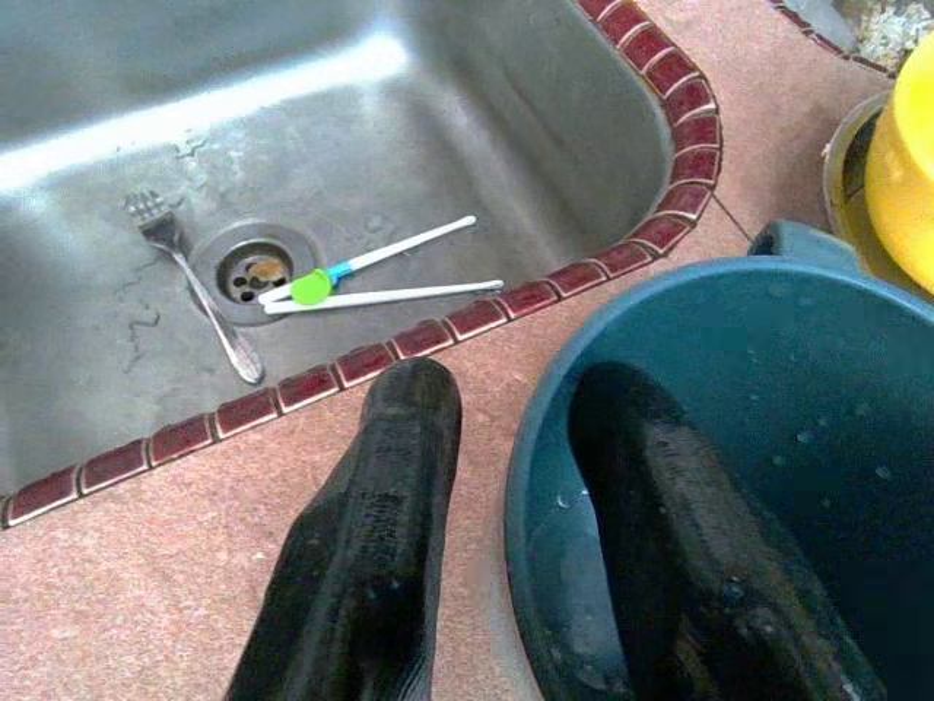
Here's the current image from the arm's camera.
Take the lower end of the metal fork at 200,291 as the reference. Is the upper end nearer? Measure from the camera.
no
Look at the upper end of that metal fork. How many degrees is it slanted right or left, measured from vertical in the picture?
32 degrees left
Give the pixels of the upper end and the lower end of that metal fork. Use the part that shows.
137,191 and 258,382
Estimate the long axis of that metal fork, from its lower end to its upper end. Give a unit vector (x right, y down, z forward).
(-0.59, -0.76, 0.28)
